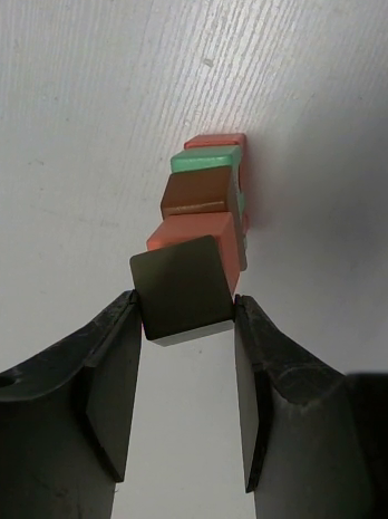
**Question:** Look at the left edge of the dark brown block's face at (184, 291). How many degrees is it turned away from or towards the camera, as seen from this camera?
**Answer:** away by 5°

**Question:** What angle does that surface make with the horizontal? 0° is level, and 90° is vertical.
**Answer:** 29°

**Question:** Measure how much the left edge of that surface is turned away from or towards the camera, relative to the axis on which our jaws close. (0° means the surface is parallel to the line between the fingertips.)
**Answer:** away by 2°

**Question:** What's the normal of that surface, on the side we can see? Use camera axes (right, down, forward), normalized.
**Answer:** [-0.07, -0.08, -0.99]

